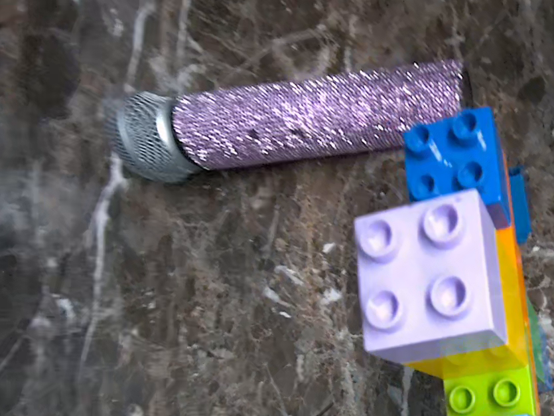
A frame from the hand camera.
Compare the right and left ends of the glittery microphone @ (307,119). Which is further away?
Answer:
left
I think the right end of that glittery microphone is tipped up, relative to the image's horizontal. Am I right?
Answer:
yes
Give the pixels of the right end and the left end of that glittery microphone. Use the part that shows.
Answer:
(468,91) and (116,152)
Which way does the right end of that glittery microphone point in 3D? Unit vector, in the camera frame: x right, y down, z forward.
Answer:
[0.81, -0.16, -0.56]
